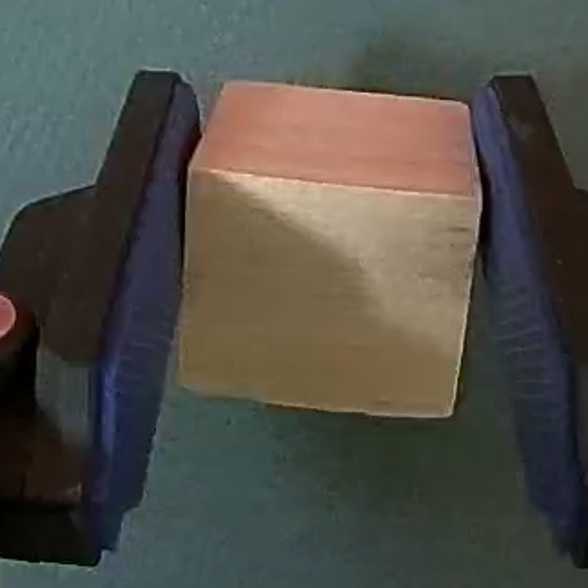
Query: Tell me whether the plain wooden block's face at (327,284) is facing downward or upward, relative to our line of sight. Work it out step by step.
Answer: Normal (right, down, forward): [-0.12, 0.58, -0.81]
Result: down
